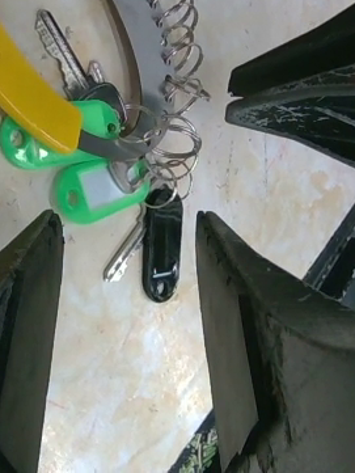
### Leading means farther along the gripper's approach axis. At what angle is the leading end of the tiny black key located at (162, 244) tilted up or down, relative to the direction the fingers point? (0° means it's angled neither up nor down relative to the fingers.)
36 deg up

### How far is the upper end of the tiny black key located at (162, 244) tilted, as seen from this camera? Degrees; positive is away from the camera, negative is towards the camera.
-5

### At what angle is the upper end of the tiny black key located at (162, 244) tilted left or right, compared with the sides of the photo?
5 deg right

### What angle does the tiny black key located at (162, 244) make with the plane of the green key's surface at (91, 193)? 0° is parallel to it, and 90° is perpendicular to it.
5 deg

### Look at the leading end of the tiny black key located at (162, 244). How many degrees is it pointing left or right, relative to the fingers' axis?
6 deg right

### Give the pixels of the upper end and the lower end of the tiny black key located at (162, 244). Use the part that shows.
(167, 188) and (158, 302)

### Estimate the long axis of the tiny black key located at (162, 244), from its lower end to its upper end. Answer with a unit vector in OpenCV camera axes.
x=0.09, y=-0.99, z=-0.06

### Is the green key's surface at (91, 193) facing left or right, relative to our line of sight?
right

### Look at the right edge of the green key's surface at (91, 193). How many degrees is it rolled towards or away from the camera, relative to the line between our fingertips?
45 deg away from the camera

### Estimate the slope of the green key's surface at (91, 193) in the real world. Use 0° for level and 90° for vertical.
3 deg

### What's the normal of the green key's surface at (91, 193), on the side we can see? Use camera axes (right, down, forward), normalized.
x=0.76, y=0.03, z=-0.65

